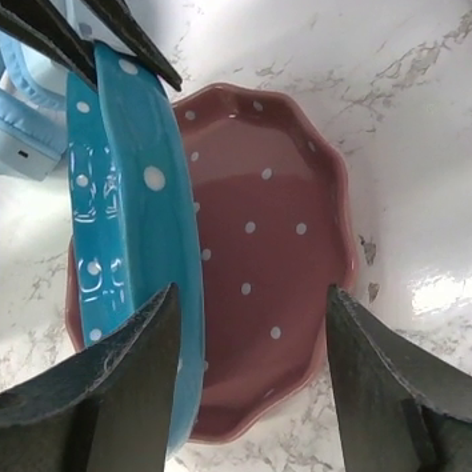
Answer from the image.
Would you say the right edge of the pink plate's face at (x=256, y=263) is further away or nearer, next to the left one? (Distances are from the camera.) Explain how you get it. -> Normal (right, down, forward): (-0.59, -0.21, -0.78)
Result: nearer
